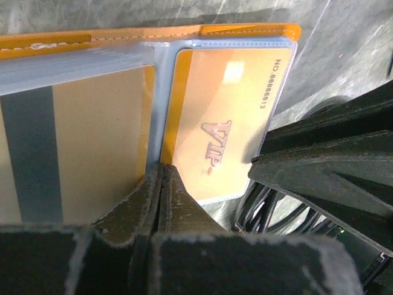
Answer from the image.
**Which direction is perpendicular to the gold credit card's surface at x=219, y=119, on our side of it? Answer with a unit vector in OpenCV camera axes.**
x=0.42, y=0.59, z=-0.68

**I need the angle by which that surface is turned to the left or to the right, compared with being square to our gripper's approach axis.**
24° to the right

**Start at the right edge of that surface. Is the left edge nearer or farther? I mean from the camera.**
nearer

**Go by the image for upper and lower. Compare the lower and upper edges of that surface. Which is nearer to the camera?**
the upper edge

